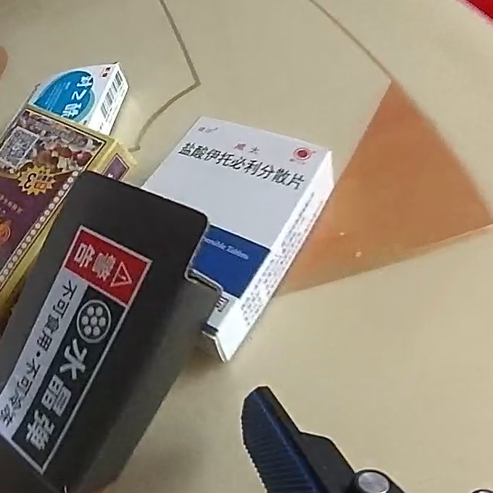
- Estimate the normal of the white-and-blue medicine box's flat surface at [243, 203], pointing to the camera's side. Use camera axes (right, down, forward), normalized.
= [-0.13, -0.58, -0.81]
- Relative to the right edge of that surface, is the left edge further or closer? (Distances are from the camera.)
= further
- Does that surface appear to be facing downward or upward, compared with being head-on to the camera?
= up
